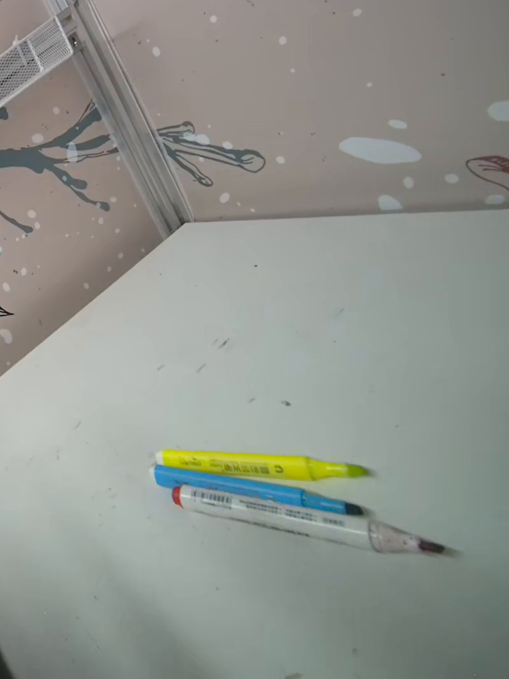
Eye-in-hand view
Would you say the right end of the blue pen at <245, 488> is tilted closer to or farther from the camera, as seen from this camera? Closer.
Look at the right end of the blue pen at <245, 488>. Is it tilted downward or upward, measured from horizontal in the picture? Down.
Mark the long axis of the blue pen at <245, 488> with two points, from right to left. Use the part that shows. <363, 509> and <152, 471>
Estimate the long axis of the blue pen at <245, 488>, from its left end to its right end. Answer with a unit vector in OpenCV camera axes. (0.95, -0.10, -0.31)
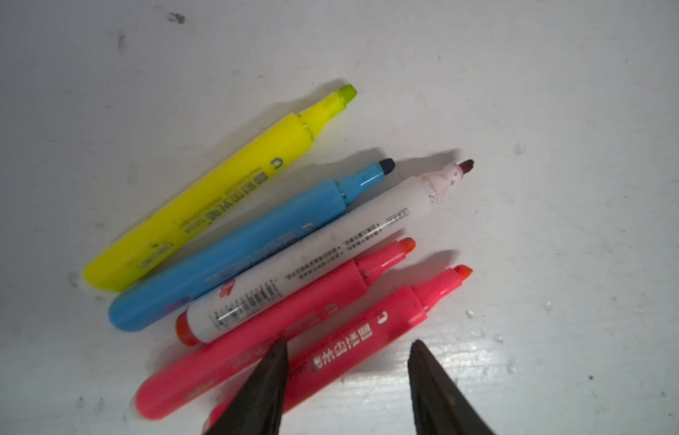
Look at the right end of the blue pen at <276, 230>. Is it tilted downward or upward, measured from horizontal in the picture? Up.
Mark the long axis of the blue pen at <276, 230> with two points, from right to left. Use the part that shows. <393, 162> and <112, 324>
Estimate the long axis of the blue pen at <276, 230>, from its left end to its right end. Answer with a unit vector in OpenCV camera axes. (0.88, -0.48, 0.01)
